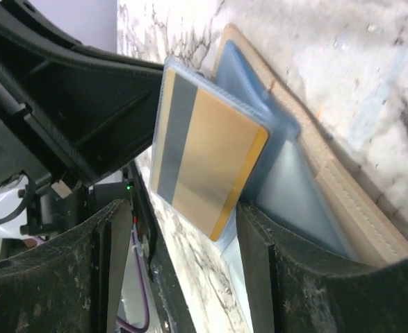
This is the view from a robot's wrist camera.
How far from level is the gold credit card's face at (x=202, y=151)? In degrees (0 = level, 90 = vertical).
34°
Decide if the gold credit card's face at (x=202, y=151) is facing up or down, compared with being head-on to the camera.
down
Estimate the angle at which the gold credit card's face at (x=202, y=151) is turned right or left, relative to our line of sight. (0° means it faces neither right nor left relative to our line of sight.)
39° left
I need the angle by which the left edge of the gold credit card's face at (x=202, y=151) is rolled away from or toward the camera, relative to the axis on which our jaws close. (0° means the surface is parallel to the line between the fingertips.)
37° away
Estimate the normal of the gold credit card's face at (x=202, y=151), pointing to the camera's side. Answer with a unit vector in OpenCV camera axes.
(-0.57, 0.43, -0.70)
